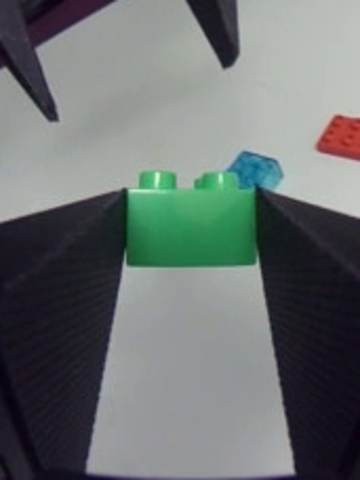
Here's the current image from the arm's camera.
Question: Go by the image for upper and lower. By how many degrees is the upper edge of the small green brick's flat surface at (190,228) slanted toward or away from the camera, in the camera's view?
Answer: Toward the camera by 11°

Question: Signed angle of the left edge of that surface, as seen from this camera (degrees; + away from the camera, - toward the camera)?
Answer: -1

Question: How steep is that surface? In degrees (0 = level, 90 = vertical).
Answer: 53°

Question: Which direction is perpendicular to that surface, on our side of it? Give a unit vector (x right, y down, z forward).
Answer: (-0.01, 0.21, -0.98)

